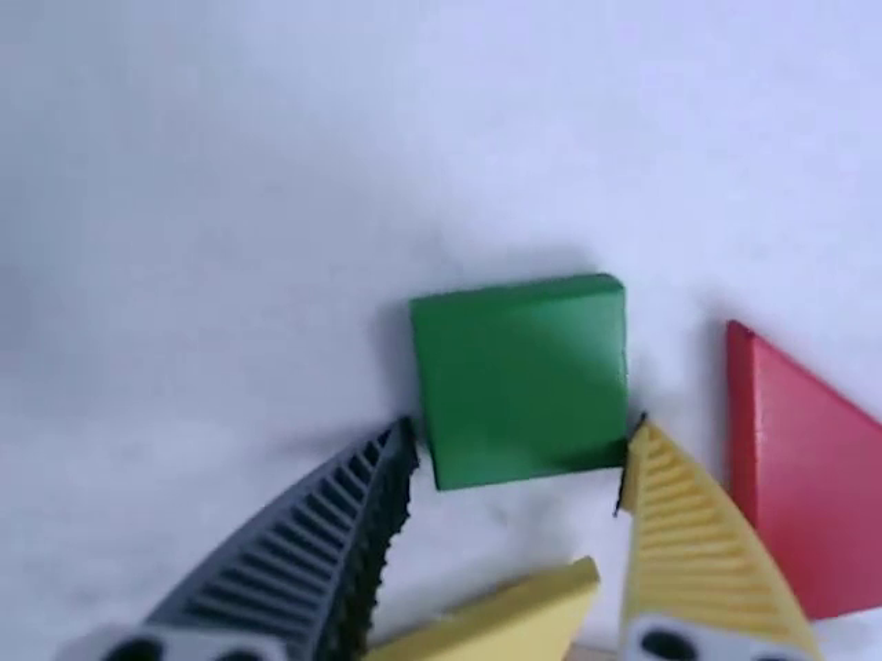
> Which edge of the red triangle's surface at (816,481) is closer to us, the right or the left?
The left edge.
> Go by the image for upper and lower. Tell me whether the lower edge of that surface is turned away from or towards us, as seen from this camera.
Away from us.
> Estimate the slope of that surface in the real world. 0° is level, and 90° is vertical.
2 degrees.
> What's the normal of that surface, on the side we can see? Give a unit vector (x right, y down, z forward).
[0.07, 0.30, -0.95]
